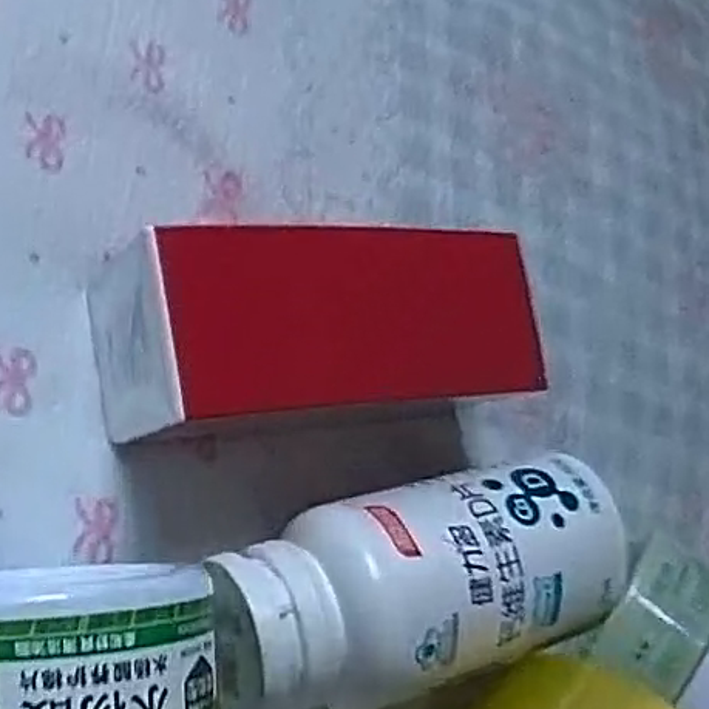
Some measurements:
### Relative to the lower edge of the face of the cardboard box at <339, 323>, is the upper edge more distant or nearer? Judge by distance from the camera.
more distant

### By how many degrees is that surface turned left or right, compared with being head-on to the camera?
right by 33 deg

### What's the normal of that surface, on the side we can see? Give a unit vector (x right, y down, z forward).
(0.55, -0.19, -0.81)

